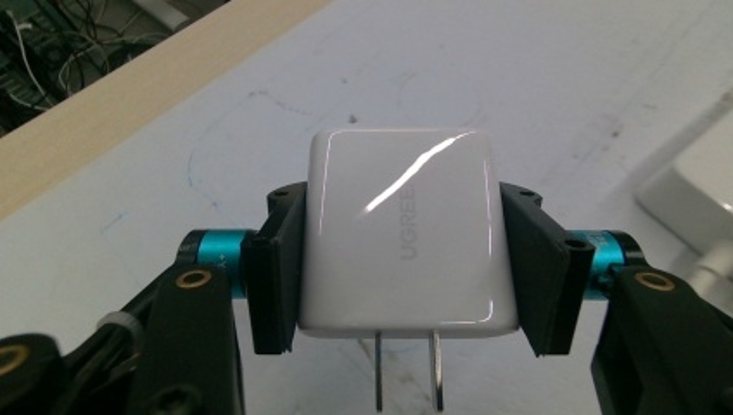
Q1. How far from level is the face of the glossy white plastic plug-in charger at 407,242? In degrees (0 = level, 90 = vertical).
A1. 5 degrees.

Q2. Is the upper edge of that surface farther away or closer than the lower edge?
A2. Farther away.

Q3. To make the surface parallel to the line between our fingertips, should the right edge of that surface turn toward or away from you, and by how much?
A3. Turn it away from me by 2 degrees.

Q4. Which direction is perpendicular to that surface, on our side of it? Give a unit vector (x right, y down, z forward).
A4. x=-0.04, y=-0.38, z=-0.92

